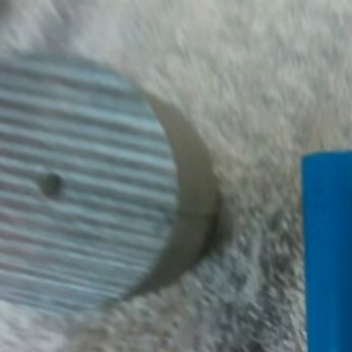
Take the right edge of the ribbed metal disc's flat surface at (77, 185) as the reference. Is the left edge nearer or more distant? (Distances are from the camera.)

more distant

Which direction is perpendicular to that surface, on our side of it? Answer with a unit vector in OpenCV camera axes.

x=-0.30, y=-0.01, z=-0.95

